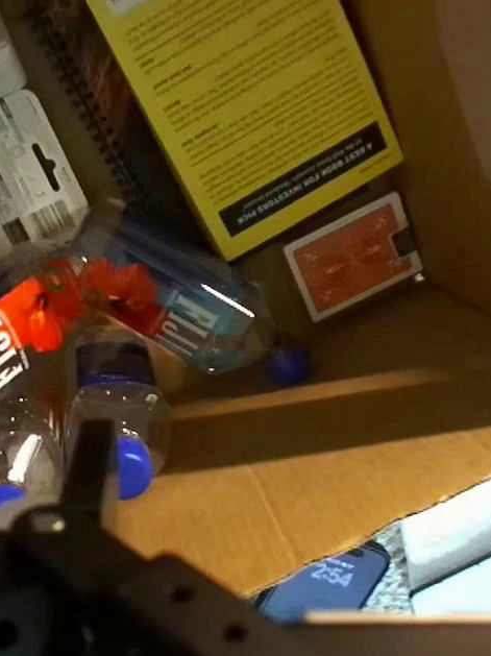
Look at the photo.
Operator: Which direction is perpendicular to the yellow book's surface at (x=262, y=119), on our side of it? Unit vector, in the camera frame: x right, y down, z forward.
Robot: (0.19, 0.31, -0.93)
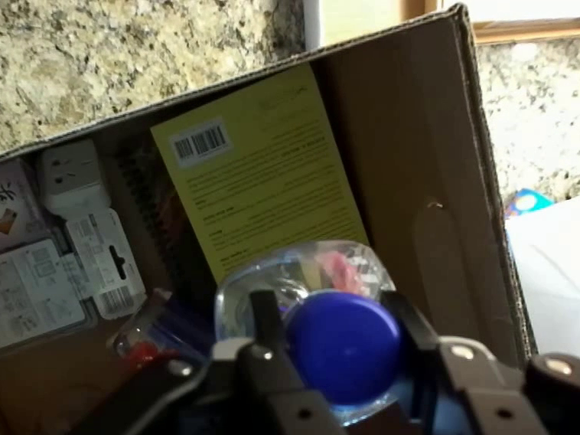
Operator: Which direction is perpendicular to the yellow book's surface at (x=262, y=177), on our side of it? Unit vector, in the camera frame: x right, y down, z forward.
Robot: (0.22, 0.15, -0.96)
